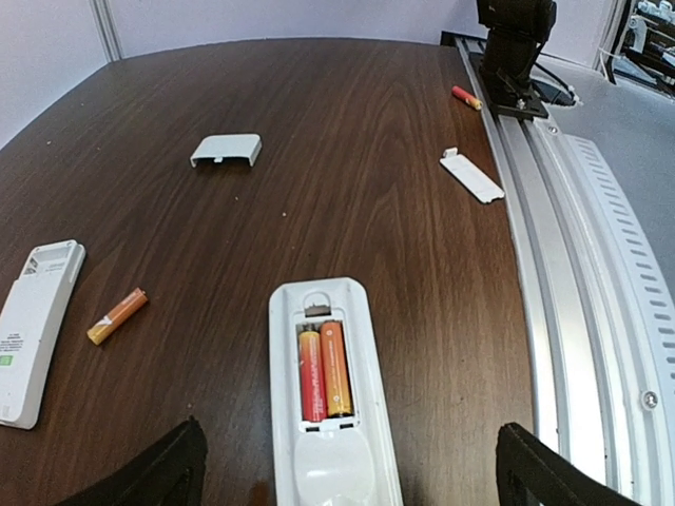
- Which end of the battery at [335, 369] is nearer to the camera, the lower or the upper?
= the lower end
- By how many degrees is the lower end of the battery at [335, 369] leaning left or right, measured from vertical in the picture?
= right by 7 deg
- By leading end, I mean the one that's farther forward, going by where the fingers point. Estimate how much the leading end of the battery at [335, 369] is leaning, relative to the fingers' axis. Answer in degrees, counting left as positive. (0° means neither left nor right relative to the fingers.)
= 9
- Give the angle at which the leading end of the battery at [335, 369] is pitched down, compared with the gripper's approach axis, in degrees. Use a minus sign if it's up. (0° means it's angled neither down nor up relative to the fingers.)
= -27
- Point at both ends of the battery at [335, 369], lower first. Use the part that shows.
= [341, 416] and [329, 321]
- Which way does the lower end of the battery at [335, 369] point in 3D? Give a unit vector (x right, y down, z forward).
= [0.11, 0.76, -0.64]
